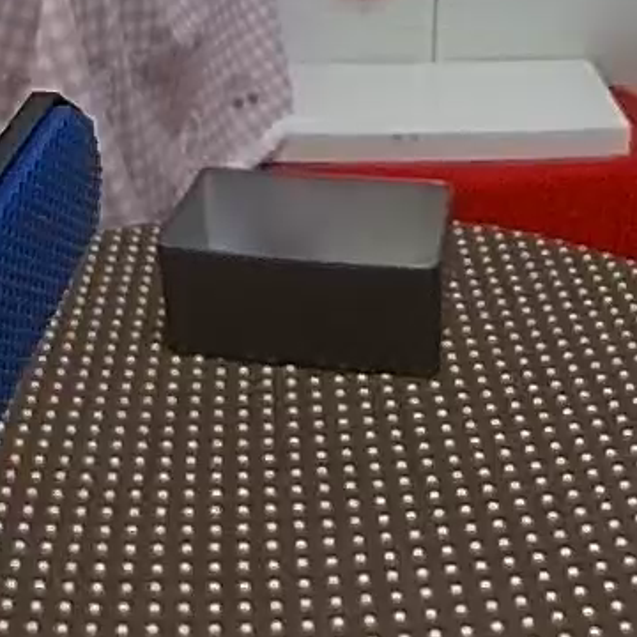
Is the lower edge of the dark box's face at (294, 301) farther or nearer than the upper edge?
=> Farther
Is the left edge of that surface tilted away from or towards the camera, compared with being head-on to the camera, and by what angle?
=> Away by 14°
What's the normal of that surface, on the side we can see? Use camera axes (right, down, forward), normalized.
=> x=-0.18, y=0.55, z=-0.81
